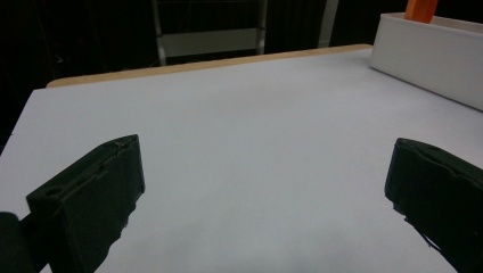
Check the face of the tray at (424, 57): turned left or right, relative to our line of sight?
left
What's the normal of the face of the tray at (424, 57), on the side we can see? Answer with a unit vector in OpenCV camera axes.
(-0.89, 0.28, -0.35)
